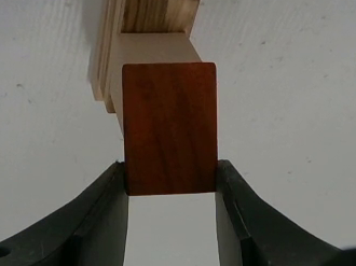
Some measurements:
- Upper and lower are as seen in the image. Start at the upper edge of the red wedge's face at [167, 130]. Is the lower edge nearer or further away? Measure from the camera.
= Further away.
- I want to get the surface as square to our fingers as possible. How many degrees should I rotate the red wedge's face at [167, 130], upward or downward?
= Turn it down by 42 deg.
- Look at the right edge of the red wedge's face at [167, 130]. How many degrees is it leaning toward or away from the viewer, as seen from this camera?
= Away by 2 deg.
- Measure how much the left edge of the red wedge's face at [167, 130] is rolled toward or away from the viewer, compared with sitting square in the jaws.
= Toward by 4 deg.
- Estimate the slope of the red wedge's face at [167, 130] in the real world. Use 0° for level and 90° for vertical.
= 39 deg.
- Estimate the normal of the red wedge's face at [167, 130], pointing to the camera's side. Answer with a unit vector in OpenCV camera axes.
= (0.05, 0.17, -0.98)
